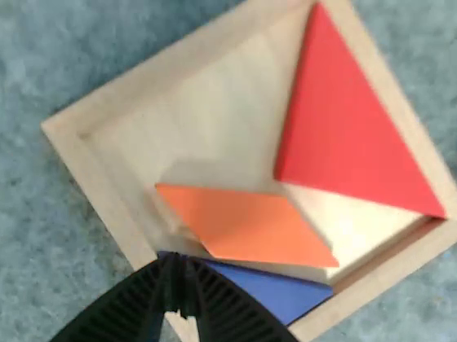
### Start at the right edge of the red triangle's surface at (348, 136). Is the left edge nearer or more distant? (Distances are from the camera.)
Nearer

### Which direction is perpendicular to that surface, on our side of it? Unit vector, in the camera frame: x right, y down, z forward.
(0.16, -0.05, -0.99)

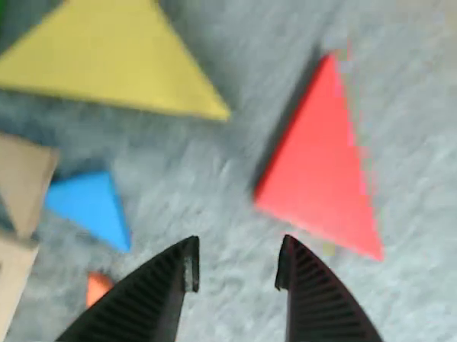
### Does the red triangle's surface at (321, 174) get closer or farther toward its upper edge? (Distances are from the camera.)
Closer

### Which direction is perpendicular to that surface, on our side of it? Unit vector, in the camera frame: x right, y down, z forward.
(0.13, 0.15, -0.98)

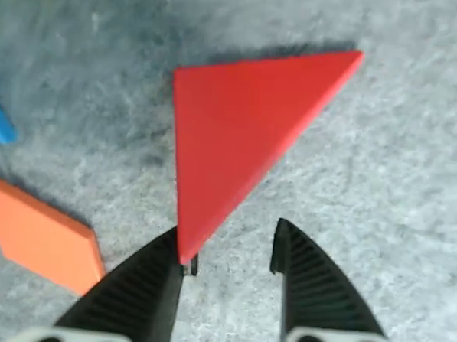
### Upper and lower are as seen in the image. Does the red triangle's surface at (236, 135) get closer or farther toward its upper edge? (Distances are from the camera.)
Farther

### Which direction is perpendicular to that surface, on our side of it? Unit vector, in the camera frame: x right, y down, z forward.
(-0.08, -0.29, -0.95)

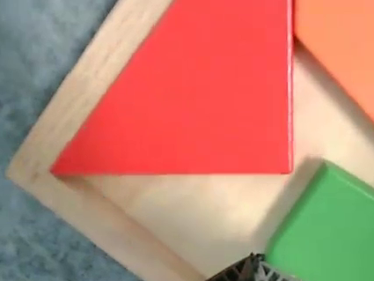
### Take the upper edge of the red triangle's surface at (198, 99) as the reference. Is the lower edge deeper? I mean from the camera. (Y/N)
Y

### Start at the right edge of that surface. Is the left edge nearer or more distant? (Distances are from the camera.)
More distant

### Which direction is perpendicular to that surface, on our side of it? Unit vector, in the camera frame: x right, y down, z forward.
(-0.26, 0.23, -0.94)

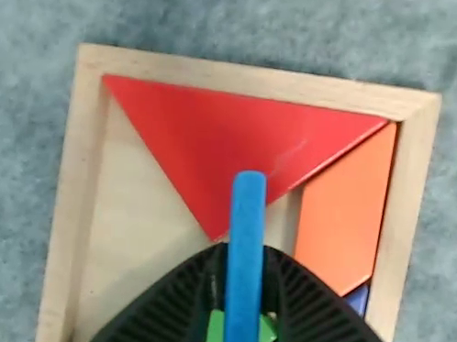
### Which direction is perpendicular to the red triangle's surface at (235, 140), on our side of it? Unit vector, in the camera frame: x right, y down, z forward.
(-0.25, 0.00, -0.97)

